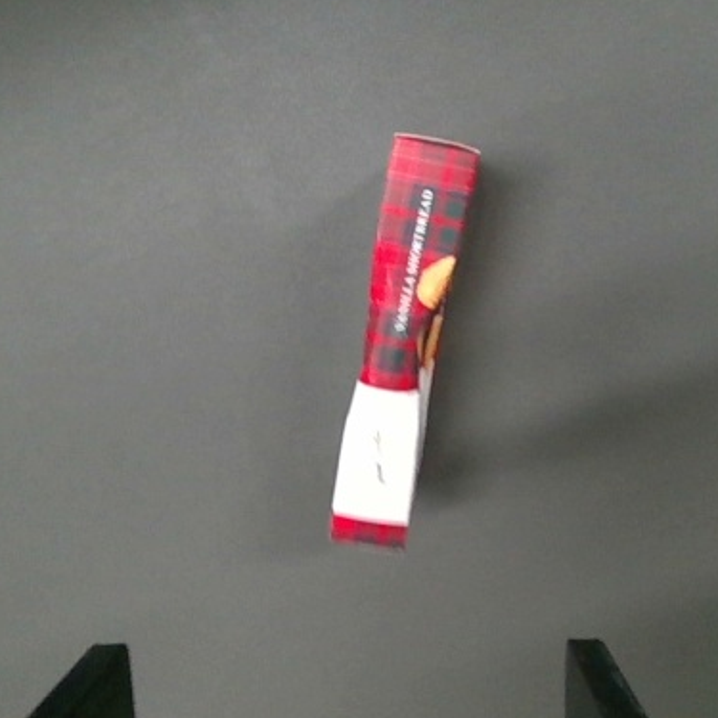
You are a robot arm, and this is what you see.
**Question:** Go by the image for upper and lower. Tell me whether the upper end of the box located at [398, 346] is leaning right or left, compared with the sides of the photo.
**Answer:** Right.

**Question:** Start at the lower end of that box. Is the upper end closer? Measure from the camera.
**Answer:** Yes.

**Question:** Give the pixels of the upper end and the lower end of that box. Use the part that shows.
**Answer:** [437, 139] and [361, 545]

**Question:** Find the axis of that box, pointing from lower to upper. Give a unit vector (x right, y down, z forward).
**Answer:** x=0.17, y=-0.97, z=-0.18

